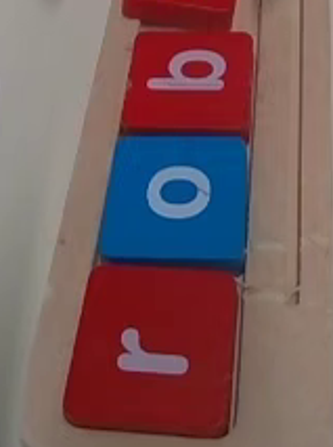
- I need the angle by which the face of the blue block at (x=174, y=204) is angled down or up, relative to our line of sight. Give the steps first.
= Normal (right, down, forward): [-0.12, -0.49, -0.86]
Result: 31° up
